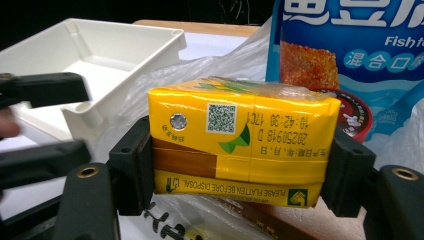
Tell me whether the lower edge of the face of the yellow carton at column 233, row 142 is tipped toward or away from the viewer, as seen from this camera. away
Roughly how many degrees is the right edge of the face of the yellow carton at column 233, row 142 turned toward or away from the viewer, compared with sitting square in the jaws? 8 degrees toward
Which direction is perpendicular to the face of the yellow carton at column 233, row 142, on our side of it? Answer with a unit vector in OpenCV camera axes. x=-0.13, y=0.27, z=-0.95
